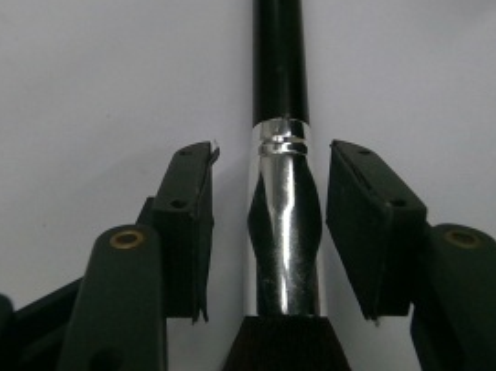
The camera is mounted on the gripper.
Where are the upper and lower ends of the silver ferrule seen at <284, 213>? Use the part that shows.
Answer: <278, 119> and <290, 315>
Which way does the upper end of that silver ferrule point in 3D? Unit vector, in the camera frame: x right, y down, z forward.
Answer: [-0.02, -0.94, 0.34]
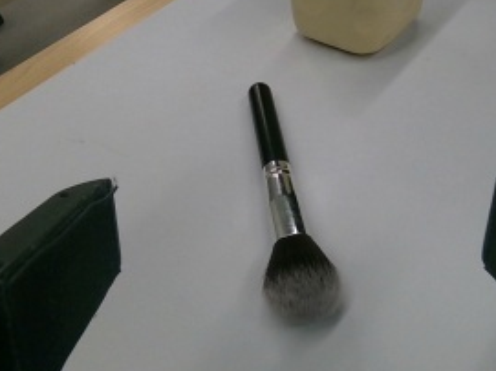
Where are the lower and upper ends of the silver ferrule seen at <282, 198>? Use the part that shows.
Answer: <290, 236> and <274, 160>
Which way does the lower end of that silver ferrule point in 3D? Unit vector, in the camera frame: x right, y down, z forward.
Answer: [0.10, 0.75, -0.65]
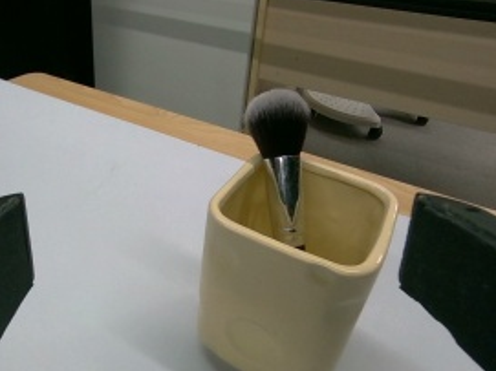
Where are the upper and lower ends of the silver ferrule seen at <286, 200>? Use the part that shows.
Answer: <285, 155> and <286, 246>
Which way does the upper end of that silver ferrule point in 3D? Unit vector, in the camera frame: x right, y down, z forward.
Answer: [-0.03, -0.99, -0.15]
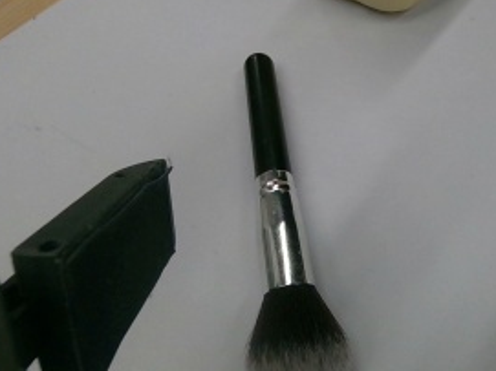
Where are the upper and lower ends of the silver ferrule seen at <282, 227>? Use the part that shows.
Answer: <276, 171> and <289, 285>
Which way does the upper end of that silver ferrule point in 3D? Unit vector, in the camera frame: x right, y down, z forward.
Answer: [-0.06, -0.85, 0.52]
